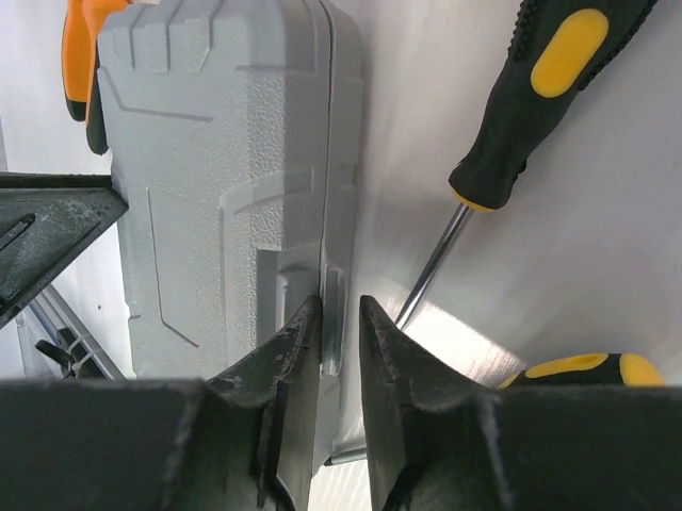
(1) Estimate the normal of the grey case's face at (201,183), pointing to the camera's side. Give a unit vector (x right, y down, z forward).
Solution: (-0.63, 0.23, -0.75)
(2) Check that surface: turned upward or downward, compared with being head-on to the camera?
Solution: Downward.
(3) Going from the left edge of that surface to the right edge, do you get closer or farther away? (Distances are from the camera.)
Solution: Closer.
